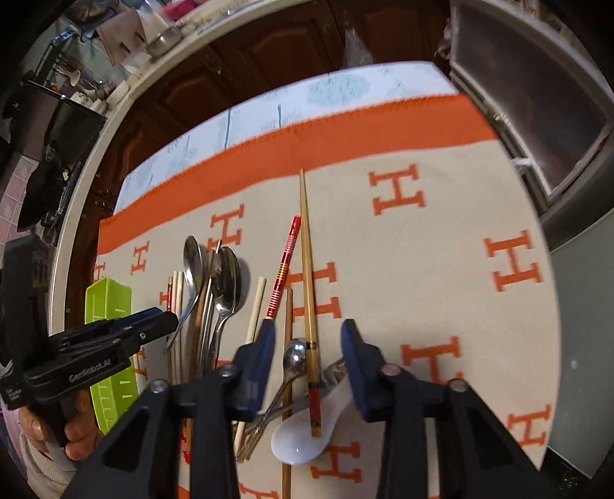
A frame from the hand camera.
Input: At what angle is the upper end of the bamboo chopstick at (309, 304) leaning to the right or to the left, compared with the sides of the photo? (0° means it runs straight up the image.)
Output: To the left by 3°
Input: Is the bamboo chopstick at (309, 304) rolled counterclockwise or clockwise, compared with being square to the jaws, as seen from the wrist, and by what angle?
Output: Counterclockwise by 4°
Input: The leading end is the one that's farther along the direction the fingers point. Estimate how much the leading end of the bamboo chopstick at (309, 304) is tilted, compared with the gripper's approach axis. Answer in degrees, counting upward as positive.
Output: 55
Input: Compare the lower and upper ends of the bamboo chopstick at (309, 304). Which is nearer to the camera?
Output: The lower end
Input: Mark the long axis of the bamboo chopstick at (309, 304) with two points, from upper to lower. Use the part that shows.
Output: (302, 169) and (317, 437)
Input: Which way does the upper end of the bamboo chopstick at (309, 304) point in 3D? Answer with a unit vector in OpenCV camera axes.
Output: (-0.05, -0.91, 0.40)
